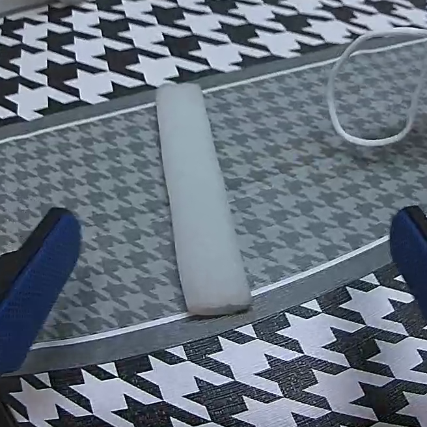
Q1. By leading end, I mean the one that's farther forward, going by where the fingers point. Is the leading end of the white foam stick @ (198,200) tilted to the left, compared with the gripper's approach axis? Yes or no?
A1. Yes.

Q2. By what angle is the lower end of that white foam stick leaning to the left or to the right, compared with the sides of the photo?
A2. 10 degrees to the right.

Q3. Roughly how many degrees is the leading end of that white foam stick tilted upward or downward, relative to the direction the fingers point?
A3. 28 degrees upward.

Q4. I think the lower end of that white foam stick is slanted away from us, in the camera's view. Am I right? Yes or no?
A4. No.

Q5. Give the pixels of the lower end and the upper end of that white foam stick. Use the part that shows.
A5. (220,315) and (179,83)

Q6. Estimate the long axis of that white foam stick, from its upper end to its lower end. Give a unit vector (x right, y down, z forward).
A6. (0.17, 0.86, -0.49)

